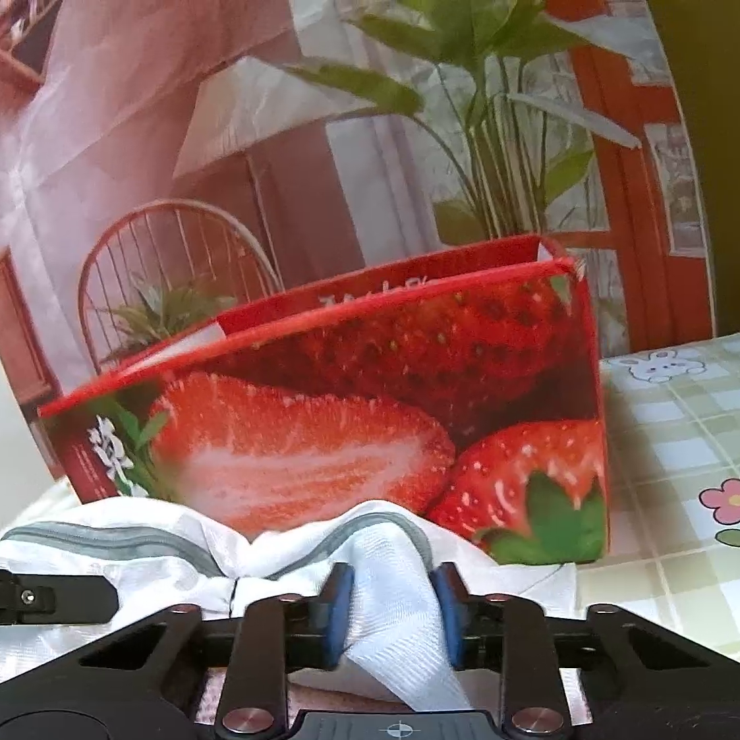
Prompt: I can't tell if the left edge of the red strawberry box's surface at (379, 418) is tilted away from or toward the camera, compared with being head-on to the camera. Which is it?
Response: away from the camera

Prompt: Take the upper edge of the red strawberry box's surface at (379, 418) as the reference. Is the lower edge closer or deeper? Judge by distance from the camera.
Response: deeper

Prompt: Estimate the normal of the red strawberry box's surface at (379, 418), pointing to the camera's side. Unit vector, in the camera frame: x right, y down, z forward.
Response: x=-0.27, y=0.32, z=-0.91

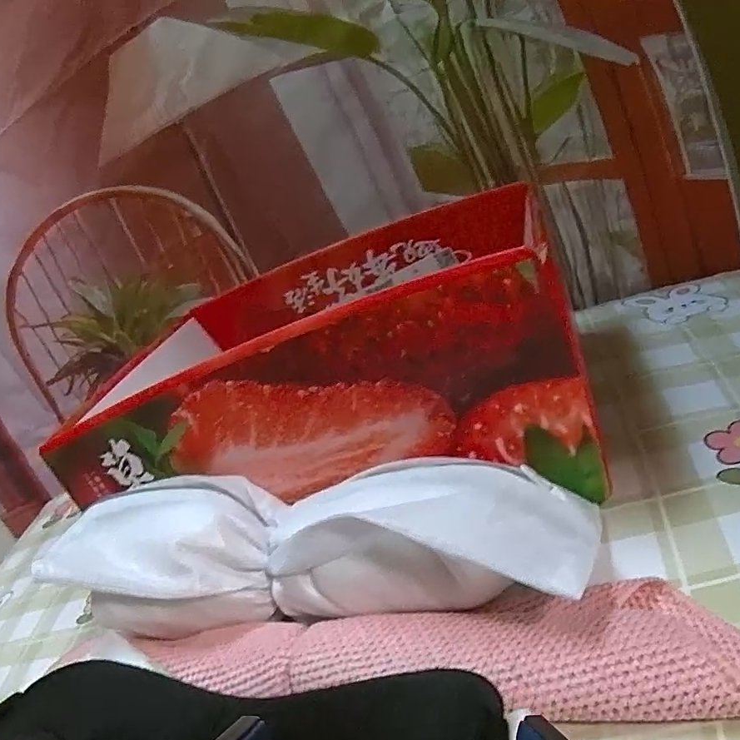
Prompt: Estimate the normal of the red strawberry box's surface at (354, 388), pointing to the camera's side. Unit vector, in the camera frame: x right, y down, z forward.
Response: x=-0.21, y=0.41, z=-0.88

